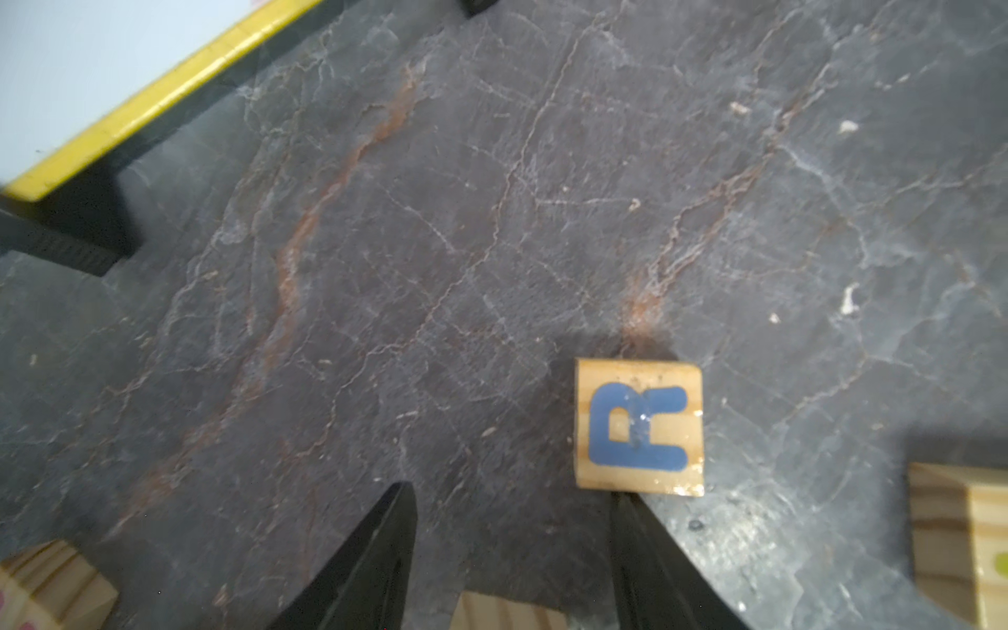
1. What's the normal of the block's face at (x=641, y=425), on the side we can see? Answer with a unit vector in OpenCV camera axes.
x=-0.17, y=-0.13, z=-0.98
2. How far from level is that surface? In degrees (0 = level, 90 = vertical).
4°.
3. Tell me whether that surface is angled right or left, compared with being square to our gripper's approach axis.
Left.
